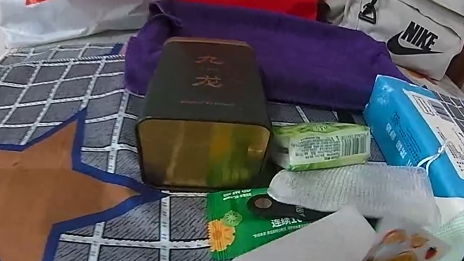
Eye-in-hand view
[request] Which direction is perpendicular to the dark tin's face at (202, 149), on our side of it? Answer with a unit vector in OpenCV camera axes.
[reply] [0.03, 0.64, -0.77]
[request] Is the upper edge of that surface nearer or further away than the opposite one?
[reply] Nearer
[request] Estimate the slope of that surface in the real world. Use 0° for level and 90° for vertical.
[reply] 89°
